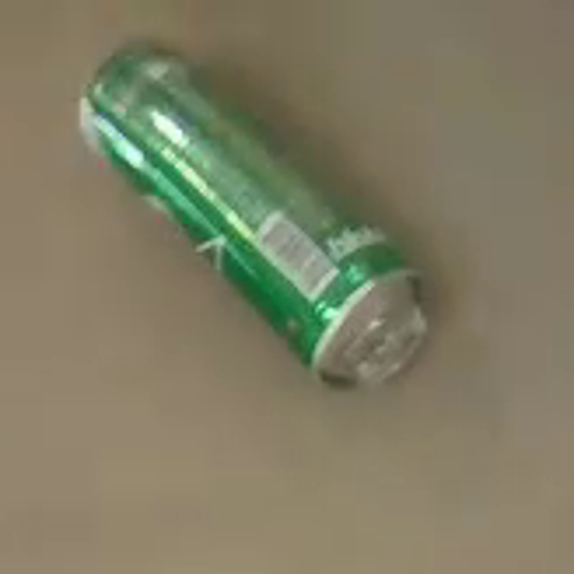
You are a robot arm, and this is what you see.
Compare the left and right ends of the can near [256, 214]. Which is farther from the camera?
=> Left
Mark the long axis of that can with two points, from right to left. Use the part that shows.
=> [401, 369] and [99, 71]
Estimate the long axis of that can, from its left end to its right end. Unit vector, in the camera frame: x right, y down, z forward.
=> x=0.63, y=0.65, z=-0.43
